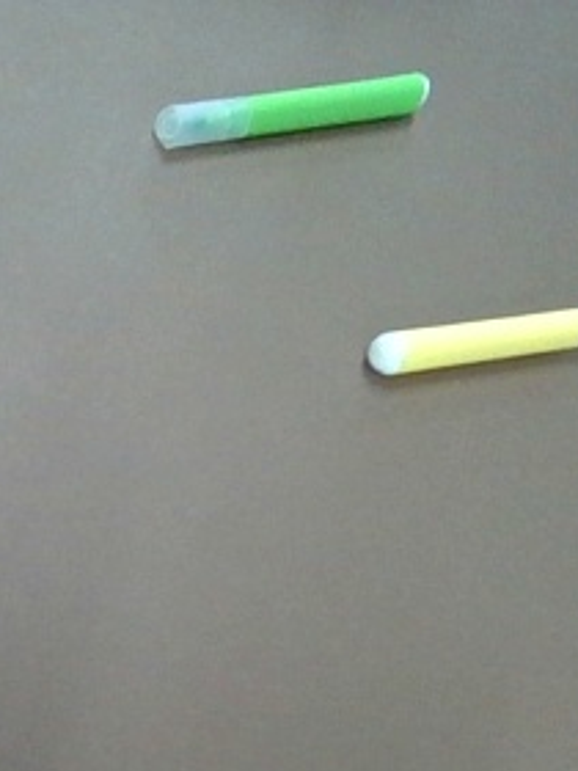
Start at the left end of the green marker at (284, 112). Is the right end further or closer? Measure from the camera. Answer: Further.
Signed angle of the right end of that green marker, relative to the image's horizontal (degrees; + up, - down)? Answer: 7
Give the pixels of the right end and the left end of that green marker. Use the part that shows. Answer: (426, 93) and (155, 128)
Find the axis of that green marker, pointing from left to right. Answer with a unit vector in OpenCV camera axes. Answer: (0.74, -0.13, 0.66)
